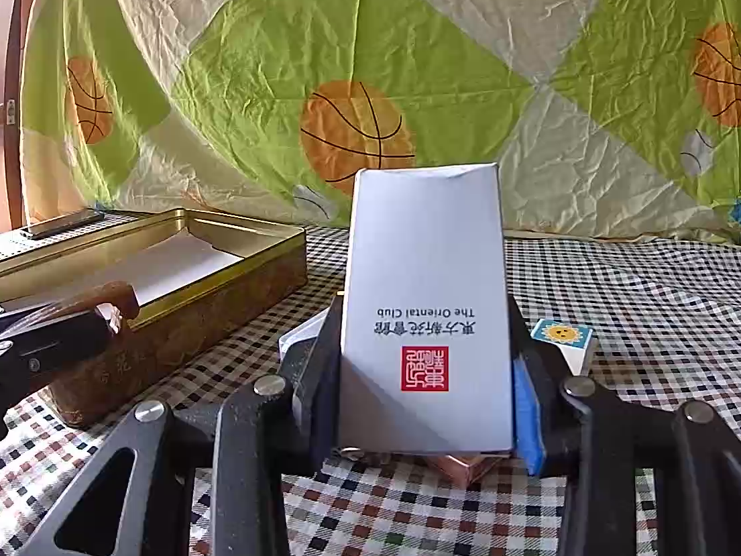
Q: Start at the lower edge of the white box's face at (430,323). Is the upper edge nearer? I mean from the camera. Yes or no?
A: no
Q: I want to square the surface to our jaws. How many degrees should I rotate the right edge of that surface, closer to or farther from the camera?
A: turn it farther from the camera by 6°
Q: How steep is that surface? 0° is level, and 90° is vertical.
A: 51°
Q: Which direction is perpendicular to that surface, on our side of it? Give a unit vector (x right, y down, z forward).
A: x=-0.21, y=-0.30, z=-0.93
